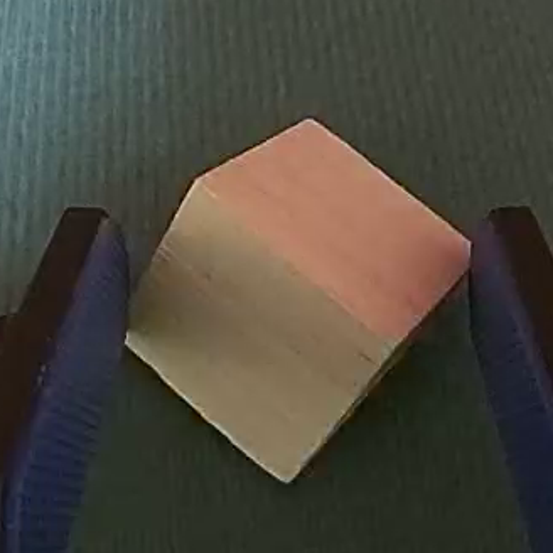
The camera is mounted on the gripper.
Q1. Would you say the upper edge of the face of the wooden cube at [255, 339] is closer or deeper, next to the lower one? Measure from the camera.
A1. closer

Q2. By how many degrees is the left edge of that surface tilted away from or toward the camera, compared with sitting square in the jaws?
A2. away by 27 degrees

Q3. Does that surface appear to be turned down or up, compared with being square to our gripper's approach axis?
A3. up

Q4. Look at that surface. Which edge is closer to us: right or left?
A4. right

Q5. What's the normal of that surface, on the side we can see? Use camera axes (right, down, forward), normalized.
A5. x=-0.47, y=0.36, z=-0.81

